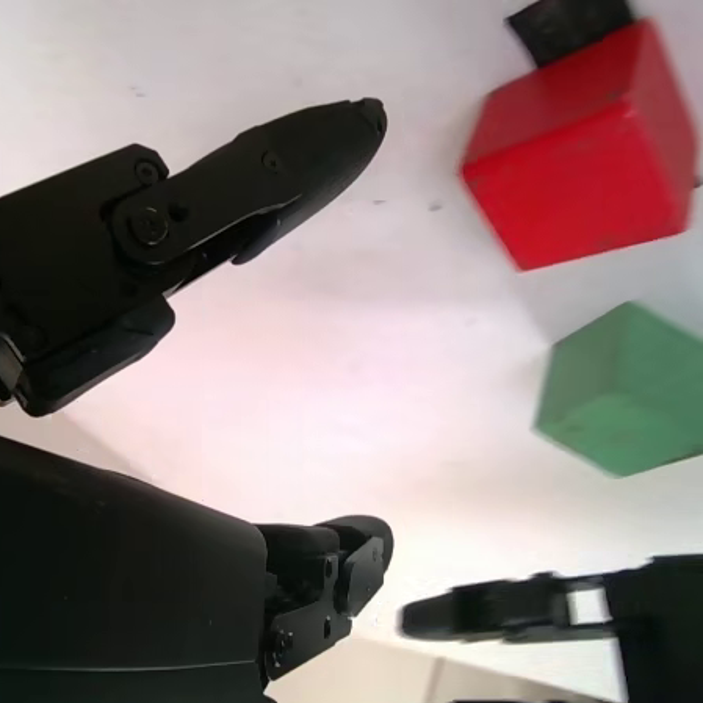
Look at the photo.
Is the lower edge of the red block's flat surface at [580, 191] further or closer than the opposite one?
further

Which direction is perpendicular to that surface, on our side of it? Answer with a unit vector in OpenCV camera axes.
[-0.28, 0.78, -0.56]

